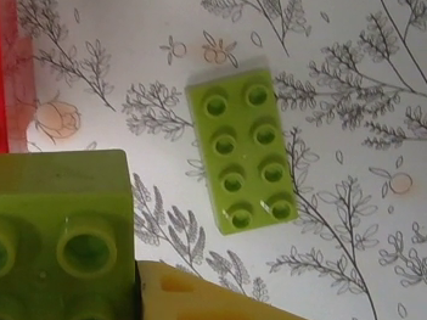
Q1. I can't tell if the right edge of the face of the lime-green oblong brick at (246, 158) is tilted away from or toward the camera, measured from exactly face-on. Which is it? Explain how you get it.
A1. Normal (right, down, forward): (0.24, 0.28, -0.93)
Result: Away from the camera.

